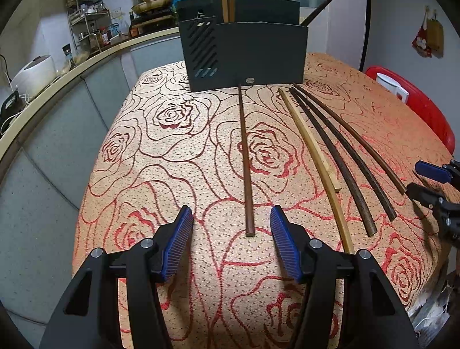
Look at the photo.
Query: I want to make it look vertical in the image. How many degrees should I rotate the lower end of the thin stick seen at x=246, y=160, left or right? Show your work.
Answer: Ends: lower x=250, y=236; upper x=239, y=85
Result: turn it 4° left
